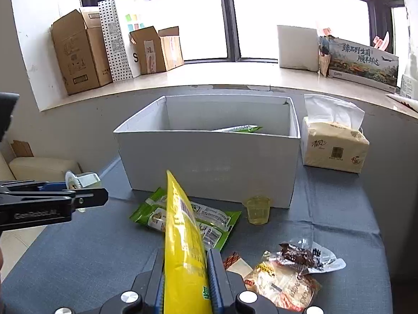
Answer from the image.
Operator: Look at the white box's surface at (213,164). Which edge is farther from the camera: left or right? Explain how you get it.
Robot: Normal (right, down, forward): (-0.26, 0.50, -0.83)
Result: left
